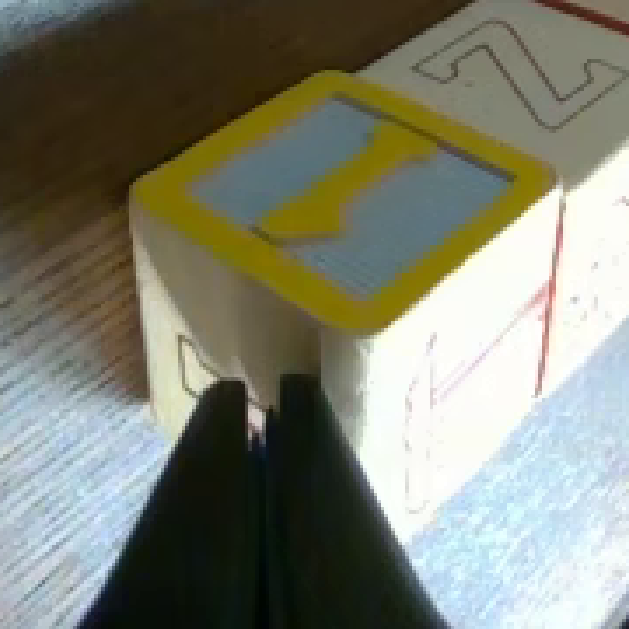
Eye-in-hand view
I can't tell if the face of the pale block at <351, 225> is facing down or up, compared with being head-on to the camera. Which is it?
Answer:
Up.
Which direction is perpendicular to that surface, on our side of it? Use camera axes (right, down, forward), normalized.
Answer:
x=-0.01, y=-0.68, z=-0.73
